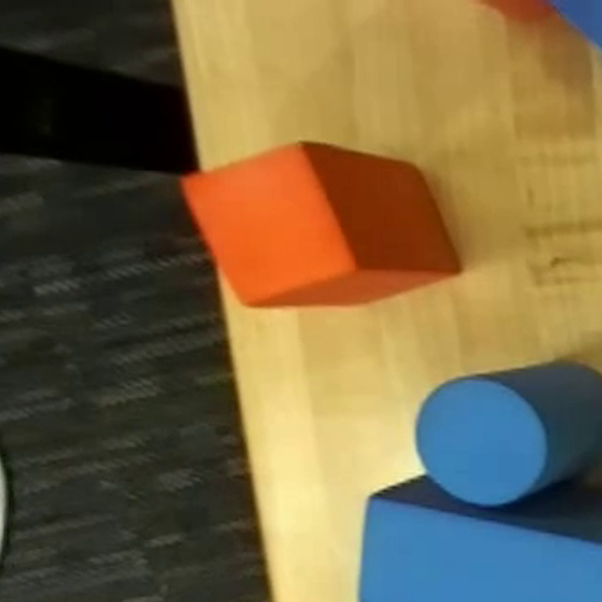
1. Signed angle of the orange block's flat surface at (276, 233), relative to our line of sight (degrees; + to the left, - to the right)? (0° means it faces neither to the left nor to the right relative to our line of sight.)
29
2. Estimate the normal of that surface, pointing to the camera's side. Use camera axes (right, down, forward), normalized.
(-0.47, 0.06, -0.88)
